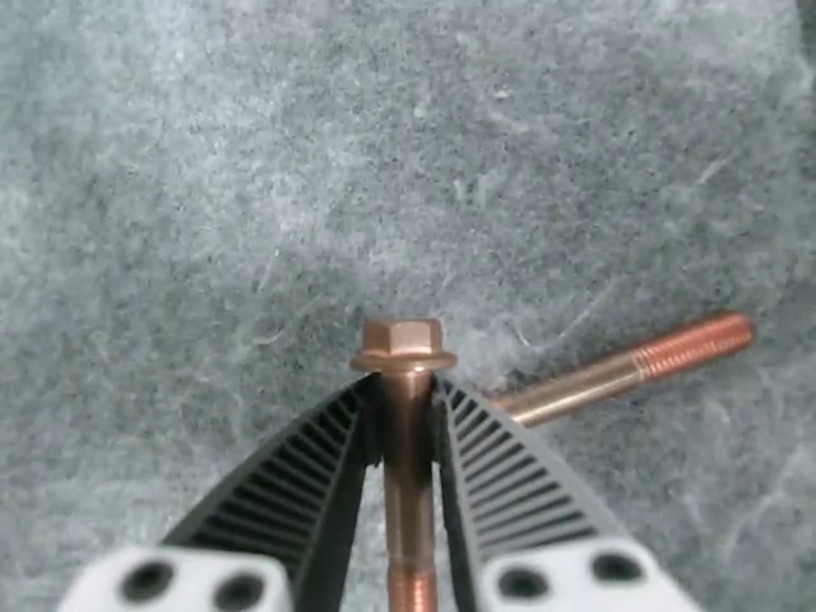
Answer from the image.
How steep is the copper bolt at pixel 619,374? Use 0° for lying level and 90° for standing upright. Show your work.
Ends: left 502,418; right 752,323
Axis, right to left (right, down, forward): [-0.94, 0.35, -0.02]
Up: [-0.06, -0.06, -1.00]
Result: 3 deg
